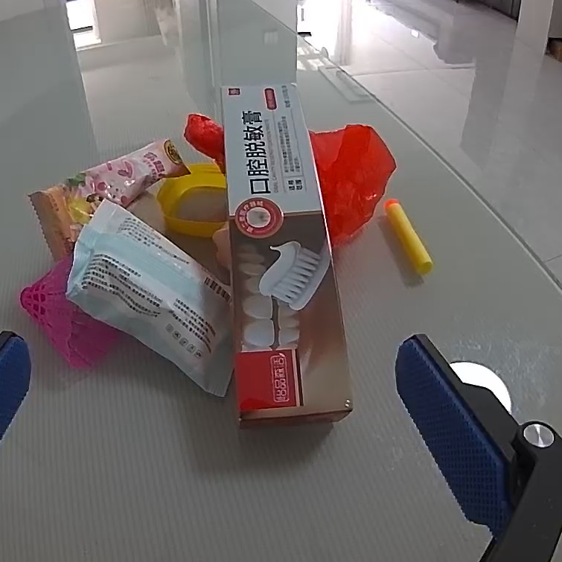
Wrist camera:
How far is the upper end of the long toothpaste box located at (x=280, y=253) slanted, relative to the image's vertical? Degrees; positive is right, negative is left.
-7
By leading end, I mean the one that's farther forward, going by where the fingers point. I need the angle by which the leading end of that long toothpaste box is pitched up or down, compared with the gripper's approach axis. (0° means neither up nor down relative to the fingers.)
42 degrees up
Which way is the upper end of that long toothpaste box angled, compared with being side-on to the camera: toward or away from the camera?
away from the camera
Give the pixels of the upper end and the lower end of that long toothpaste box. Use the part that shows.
(x=256, y=82) and (x=299, y=425)
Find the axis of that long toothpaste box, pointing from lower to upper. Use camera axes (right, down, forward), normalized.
(-0.11, -0.91, 0.40)
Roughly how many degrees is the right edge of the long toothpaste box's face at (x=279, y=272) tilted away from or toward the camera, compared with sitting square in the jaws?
5 degrees toward the camera
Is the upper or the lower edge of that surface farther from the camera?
the upper edge
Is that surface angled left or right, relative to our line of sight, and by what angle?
4 degrees right
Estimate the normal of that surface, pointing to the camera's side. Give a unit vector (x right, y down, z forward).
(0.06, -0.40, -0.91)
